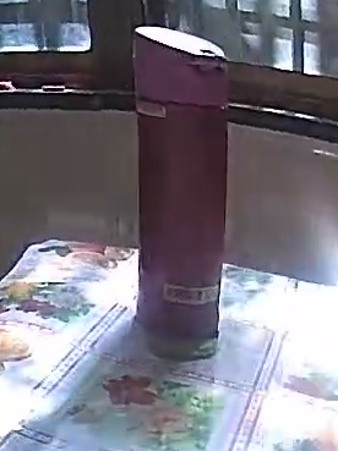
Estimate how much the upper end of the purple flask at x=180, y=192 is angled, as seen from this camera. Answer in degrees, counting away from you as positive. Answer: -11
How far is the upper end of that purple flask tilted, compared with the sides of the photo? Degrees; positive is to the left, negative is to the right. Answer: 0
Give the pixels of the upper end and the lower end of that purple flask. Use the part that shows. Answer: x=174, y=27 and x=174, y=359
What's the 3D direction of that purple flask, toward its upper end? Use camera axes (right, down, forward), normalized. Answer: x=0.06, y=-0.97, z=-0.22
